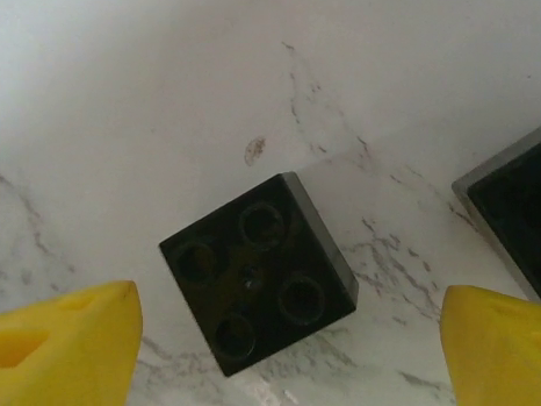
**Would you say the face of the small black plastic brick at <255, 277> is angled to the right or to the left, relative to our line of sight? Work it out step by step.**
Normal (right, down, forward): (-0.23, 0.10, -0.97)
Result: to the left

